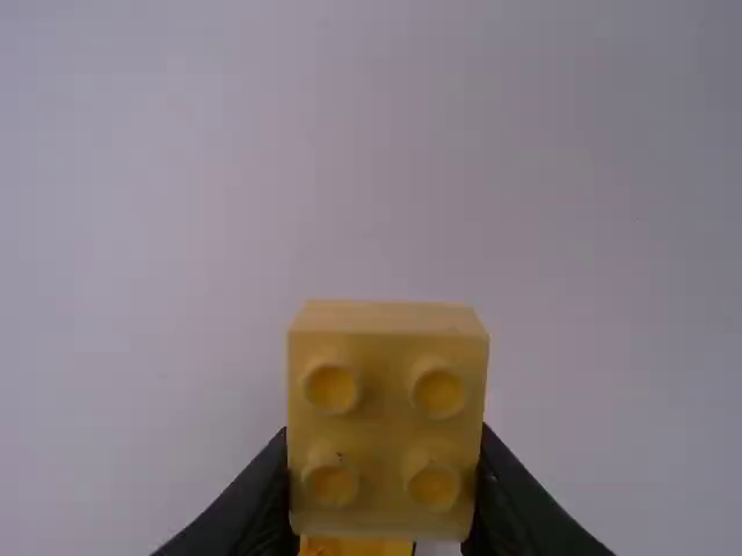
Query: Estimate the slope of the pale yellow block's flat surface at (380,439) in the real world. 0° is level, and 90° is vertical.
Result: 19 degrees
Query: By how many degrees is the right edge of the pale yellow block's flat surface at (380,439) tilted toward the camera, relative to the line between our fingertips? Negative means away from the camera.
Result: 4
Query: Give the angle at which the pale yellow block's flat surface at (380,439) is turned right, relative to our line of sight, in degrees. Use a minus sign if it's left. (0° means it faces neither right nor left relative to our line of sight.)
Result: -4
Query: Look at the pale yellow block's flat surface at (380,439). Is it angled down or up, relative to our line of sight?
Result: Down
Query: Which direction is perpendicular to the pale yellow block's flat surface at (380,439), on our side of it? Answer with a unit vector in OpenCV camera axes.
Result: x=-0.09, y=0.10, z=-0.99
